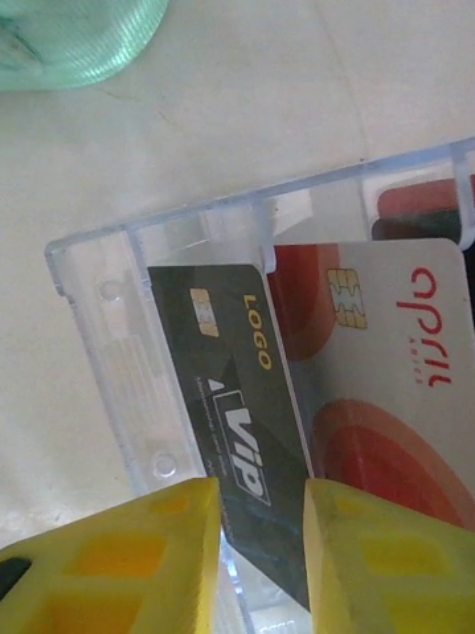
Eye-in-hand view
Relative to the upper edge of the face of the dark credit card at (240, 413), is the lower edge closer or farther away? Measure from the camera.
farther away
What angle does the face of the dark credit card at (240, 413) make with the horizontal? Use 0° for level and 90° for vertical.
57 degrees
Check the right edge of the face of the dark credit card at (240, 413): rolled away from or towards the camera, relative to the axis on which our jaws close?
towards
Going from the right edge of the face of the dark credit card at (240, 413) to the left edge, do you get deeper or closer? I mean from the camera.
deeper
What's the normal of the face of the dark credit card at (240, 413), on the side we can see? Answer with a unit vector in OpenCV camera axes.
[-0.79, 0.30, -0.54]
